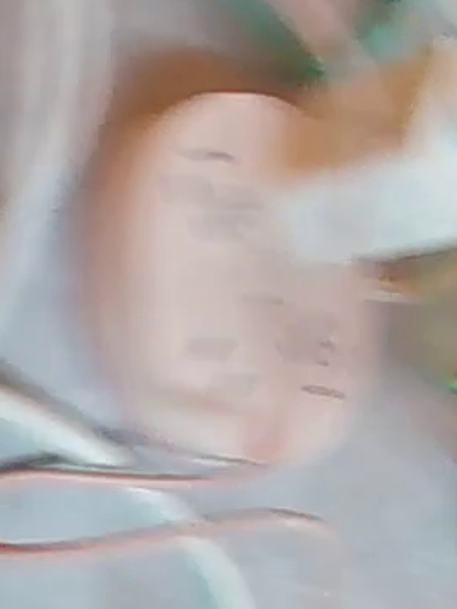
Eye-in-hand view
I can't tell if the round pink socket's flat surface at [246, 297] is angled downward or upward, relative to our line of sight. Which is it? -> Up
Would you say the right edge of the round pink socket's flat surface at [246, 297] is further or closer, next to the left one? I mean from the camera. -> Further
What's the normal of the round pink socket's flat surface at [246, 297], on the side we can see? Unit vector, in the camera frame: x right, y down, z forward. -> [0.72, -0.10, -0.68]
